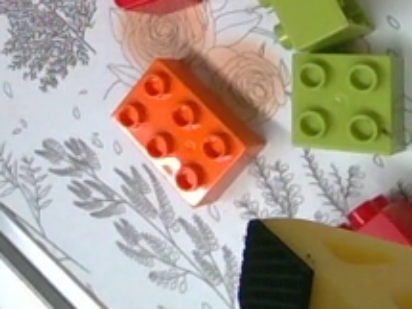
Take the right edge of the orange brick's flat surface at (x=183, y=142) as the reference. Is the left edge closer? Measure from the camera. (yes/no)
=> No
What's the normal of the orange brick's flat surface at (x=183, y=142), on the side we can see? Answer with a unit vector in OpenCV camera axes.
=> (-0.41, 0.10, -0.91)
